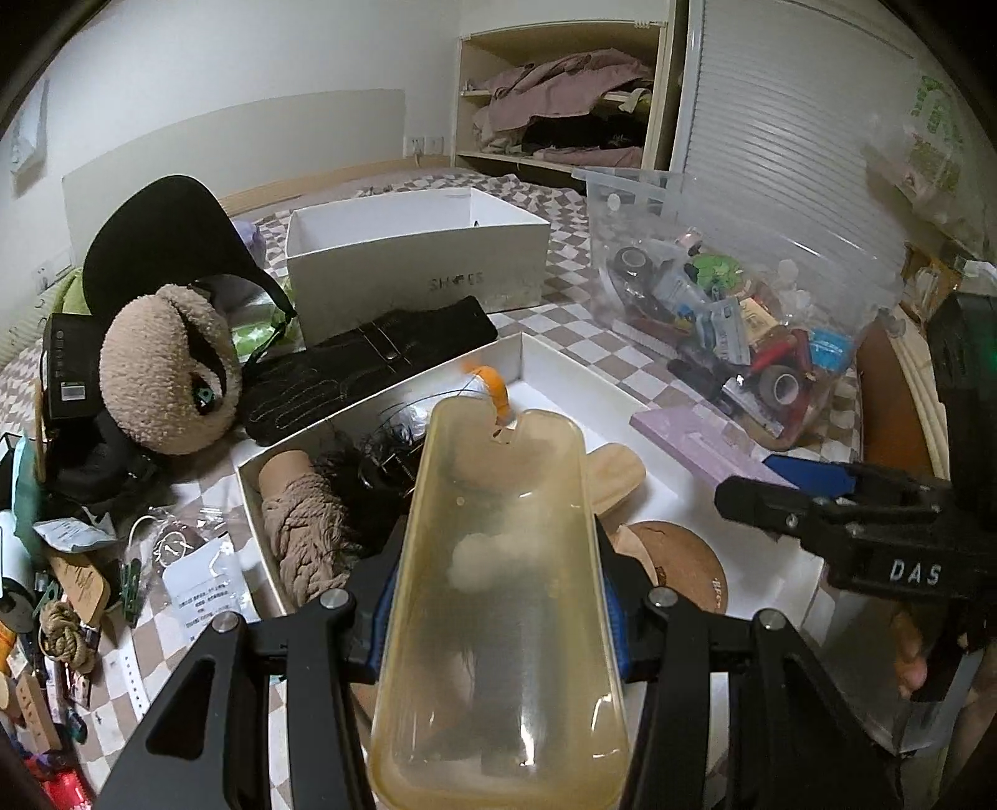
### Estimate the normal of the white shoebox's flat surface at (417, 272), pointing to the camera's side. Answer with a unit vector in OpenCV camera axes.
[0.45, 0.60, -0.66]

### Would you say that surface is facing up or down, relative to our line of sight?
down

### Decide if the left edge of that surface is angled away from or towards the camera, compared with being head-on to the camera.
towards

